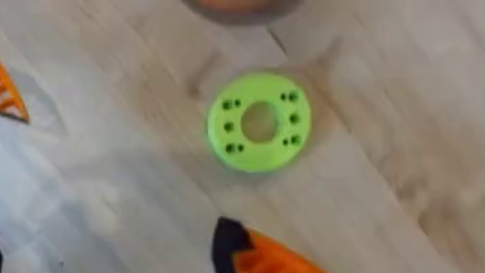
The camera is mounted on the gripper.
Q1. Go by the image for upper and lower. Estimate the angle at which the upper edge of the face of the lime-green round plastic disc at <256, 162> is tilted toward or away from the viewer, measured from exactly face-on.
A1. 0 degrees

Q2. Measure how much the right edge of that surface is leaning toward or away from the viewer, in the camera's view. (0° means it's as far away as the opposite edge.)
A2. 17 degrees away from the viewer

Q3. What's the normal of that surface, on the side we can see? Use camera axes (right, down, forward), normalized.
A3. x=0.26, y=-0.05, z=-0.96

